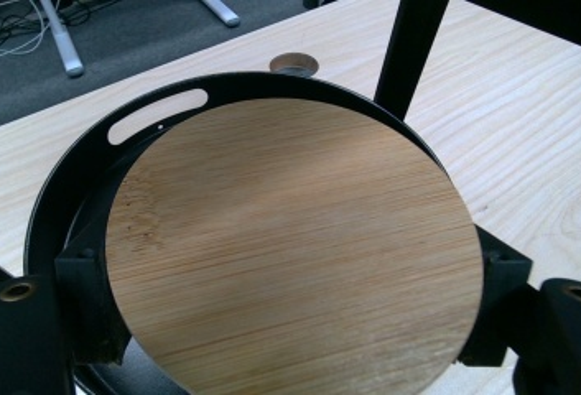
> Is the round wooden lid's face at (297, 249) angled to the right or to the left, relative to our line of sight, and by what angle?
9 degrees to the right.
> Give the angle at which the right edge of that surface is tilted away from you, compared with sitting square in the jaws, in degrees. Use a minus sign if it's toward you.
0
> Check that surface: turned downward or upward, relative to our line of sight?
Upward.
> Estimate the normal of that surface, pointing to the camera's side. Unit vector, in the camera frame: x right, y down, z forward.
[0.12, -0.47, -0.87]
